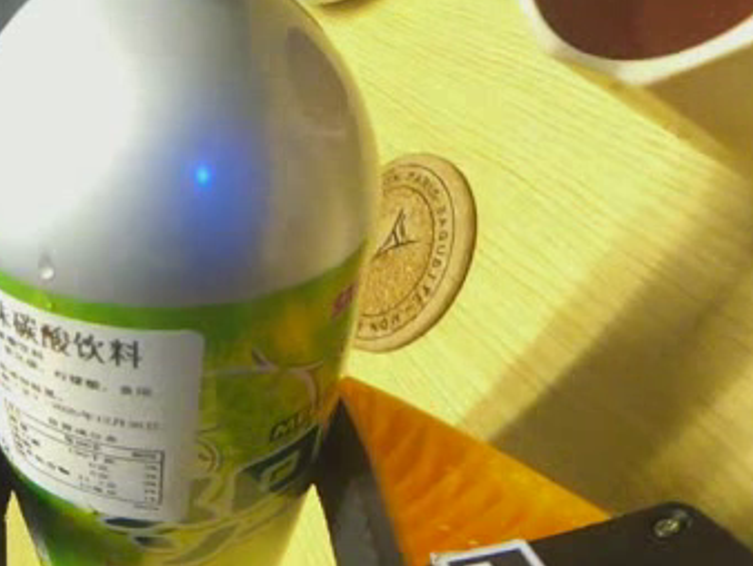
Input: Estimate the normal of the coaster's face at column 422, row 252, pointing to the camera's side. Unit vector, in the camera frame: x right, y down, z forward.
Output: x=-0.74, y=-0.21, z=-0.64
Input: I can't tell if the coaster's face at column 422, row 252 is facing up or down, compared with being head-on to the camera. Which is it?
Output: Up
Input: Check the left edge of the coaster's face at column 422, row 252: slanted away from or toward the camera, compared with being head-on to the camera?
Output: Away
